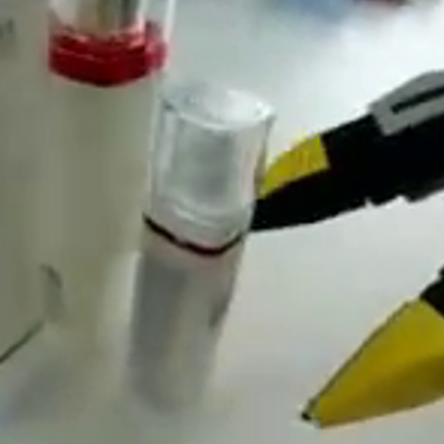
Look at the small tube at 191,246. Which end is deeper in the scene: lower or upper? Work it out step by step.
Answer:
Ends: upper 219,86; lower 160,406
Axis, lower to upper (right, down, forward): [0.18, -0.84, -0.51]
Result: The lower end
